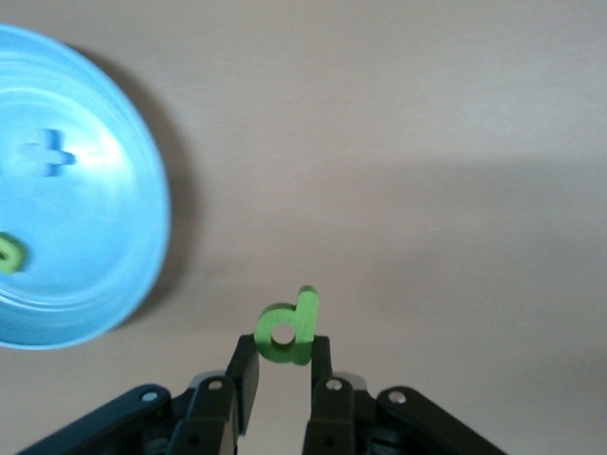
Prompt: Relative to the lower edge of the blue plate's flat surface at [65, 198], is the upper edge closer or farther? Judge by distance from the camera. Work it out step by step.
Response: Normal (right, down, forward): [-0.06, 0.20, -0.98]
Result: Closer.

